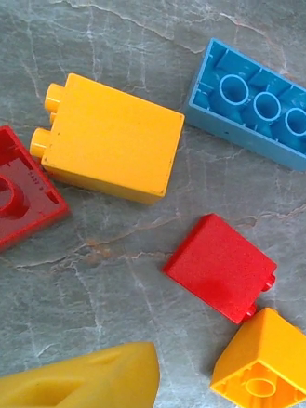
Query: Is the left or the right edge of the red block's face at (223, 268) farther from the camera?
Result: right
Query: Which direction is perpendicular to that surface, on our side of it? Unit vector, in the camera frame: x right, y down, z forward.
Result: [0.13, -0.11, -0.99]
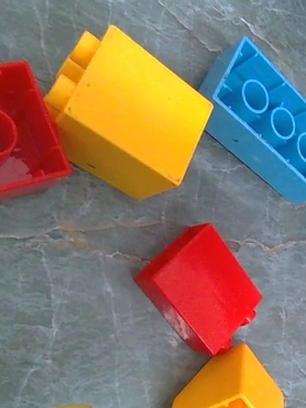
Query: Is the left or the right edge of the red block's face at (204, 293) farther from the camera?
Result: right
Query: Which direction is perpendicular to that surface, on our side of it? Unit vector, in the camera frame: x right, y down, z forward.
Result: [0.42, -0.16, -0.89]
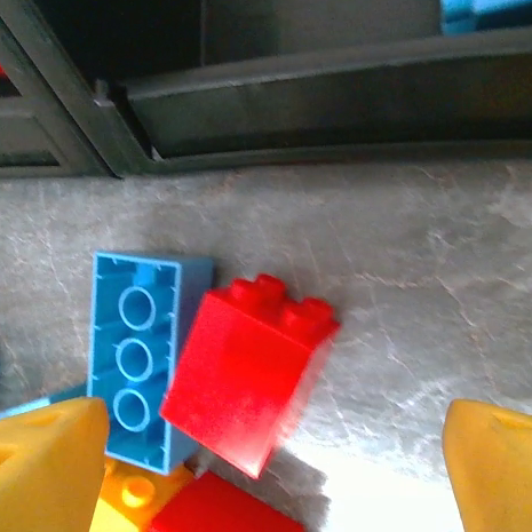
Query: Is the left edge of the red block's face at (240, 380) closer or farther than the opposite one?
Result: farther
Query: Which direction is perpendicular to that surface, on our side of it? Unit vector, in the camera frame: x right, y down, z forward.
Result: [-0.36, 0.07, -0.93]
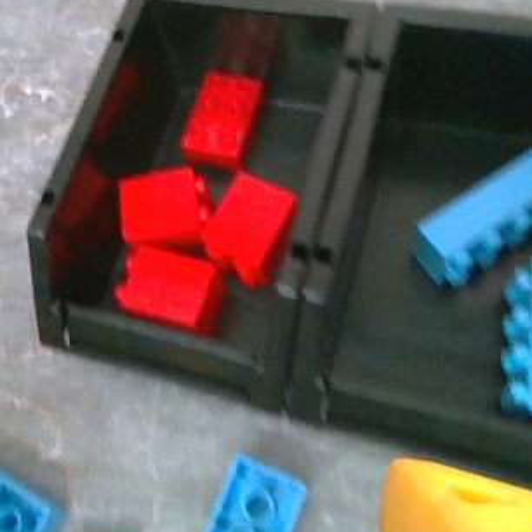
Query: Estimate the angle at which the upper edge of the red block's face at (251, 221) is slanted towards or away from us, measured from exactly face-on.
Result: away by 22°
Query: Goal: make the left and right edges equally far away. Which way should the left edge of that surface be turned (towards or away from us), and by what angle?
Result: turn it towards us by 7°
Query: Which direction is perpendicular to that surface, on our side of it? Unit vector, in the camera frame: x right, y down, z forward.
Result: [-0.09, -0.32, -0.94]
